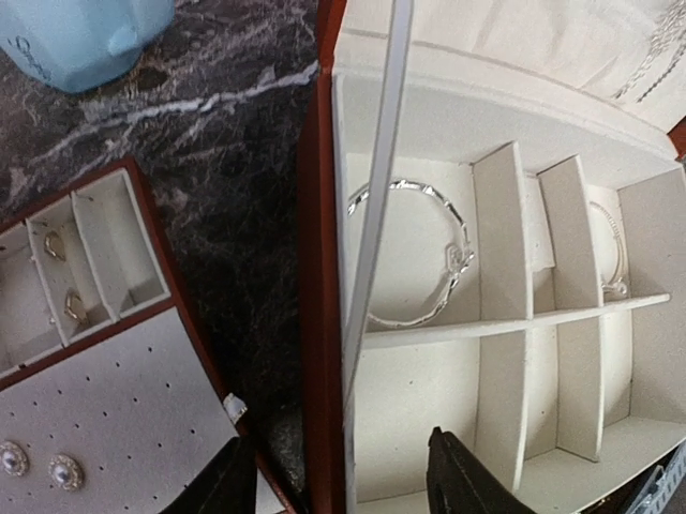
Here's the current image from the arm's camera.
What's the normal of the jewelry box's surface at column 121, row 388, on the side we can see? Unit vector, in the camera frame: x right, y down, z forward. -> (0.22, -0.18, -0.96)
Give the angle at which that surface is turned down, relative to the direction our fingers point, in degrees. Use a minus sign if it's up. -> -34
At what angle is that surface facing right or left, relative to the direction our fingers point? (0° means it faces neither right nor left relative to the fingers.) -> Right by 15°
